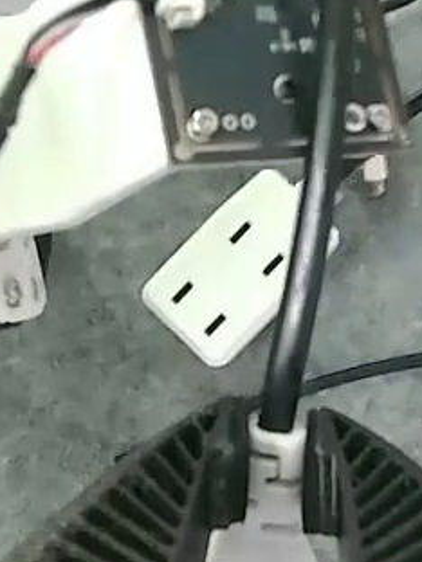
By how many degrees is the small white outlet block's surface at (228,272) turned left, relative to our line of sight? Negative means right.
9

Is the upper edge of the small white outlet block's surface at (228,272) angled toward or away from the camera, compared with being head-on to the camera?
away from the camera

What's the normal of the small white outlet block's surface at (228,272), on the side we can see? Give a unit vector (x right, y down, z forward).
x=-0.17, y=-0.14, z=-0.98

